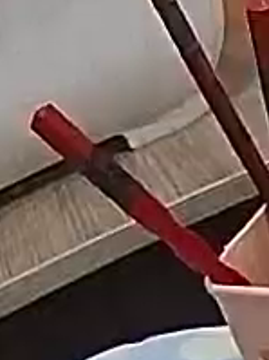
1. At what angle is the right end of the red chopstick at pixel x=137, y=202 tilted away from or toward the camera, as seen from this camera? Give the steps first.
Ends: right x=242, y=293; left x=35, y=110
Axis, left to right (right, down, forward): x=0.72, y=0.61, z=0.34
Result: Away by 21 deg
